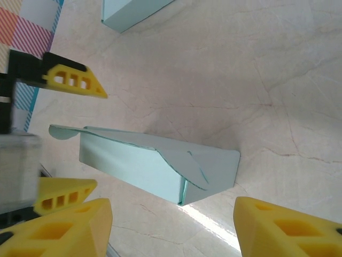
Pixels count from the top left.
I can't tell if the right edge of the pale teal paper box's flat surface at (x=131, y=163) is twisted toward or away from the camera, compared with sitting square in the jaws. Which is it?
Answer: toward
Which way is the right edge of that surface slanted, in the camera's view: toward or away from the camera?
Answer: toward
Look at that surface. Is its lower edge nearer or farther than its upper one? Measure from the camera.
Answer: farther
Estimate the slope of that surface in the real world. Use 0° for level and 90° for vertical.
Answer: 18°
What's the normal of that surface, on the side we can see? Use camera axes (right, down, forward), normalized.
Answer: [-0.59, 0.18, -0.79]
